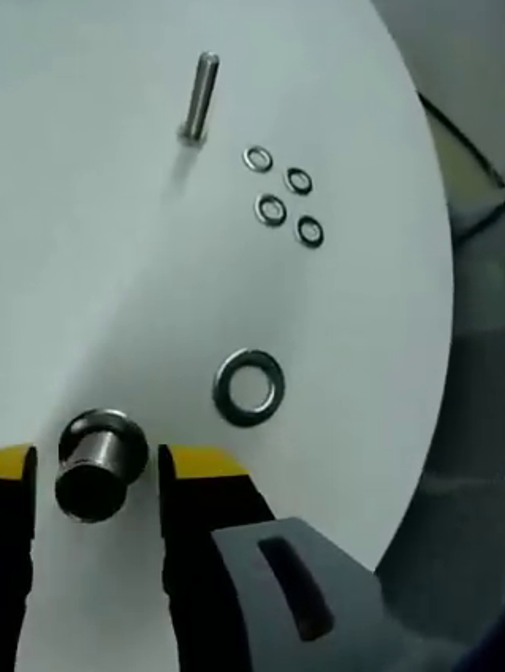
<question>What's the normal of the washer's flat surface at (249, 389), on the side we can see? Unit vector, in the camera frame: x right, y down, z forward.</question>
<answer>[0.37, -0.14, -0.92]</answer>
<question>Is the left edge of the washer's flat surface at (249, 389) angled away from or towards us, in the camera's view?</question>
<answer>towards us</answer>
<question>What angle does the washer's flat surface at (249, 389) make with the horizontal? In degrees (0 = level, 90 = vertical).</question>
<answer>0°</answer>
